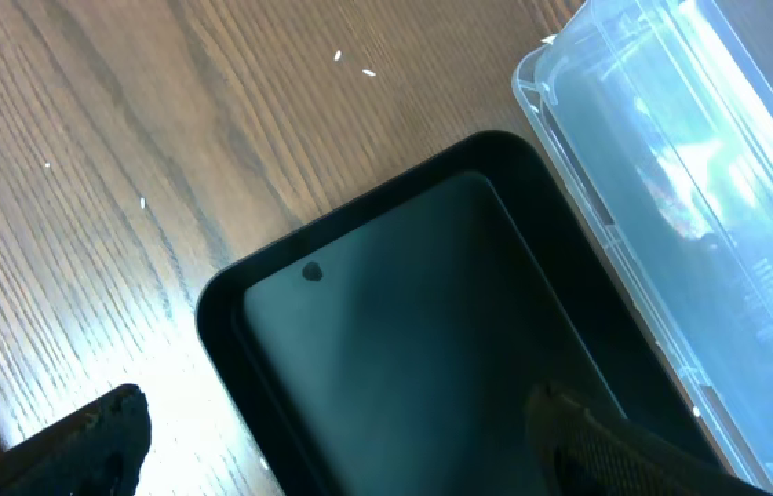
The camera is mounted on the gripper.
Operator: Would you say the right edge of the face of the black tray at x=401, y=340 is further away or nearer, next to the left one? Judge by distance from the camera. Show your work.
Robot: Normal (right, down, forward): [0.17, -0.09, -0.98]
Result: Further away.
